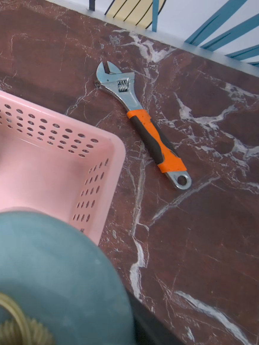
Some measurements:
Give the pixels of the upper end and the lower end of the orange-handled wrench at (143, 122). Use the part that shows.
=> (103, 60) and (186, 189)
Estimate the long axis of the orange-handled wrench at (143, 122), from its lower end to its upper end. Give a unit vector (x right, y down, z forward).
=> (-0.48, -0.88, -0.01)
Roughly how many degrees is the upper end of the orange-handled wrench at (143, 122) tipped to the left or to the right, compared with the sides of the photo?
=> left by 32°
